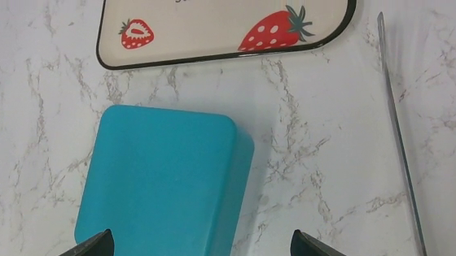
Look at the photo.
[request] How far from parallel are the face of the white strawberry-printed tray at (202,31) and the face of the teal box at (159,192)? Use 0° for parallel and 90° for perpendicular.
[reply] 0 deg
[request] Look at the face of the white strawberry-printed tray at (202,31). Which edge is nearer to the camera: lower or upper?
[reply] the lower edge
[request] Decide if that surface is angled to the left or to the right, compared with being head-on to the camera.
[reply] to the left
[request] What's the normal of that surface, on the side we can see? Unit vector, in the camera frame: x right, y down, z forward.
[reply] [-0.35, -0.30, -0.89]
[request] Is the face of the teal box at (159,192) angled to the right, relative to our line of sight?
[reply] no
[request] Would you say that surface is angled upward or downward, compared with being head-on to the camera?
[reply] upward
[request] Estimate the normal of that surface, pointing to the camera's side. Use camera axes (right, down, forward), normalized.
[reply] [-0.36, -0.30, -0.88]
